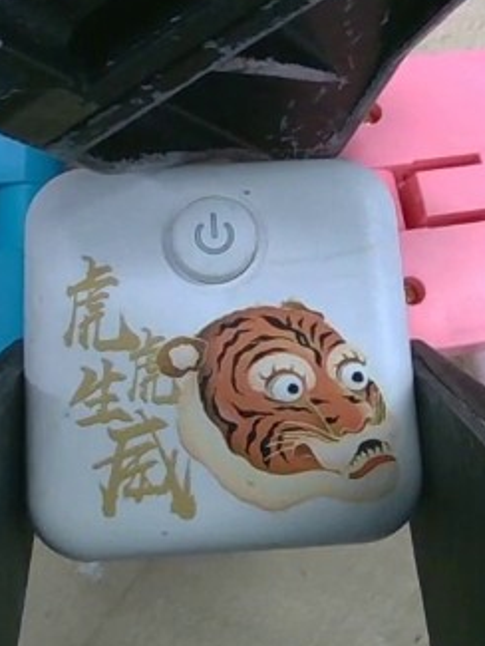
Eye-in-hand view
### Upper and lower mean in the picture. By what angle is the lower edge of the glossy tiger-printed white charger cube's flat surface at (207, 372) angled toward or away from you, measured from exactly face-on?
2° toward me.

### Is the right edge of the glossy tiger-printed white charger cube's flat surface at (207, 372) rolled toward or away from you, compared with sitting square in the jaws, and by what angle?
3° away from me.

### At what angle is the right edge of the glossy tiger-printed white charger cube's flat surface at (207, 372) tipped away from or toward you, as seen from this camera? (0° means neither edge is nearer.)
1° away from me.

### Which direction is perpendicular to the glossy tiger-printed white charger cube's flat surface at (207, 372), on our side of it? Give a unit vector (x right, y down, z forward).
(0.06, -0.09, -0.99)

